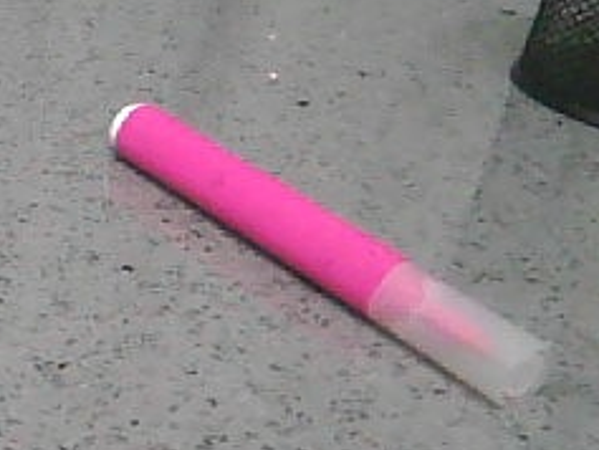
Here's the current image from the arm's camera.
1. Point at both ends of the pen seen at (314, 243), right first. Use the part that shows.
(538, 383) and (114, 117)
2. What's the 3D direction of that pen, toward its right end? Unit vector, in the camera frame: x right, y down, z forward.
(0.70, 0.46, -0.55)
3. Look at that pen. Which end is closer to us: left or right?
Right
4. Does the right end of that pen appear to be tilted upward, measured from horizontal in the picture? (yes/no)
No
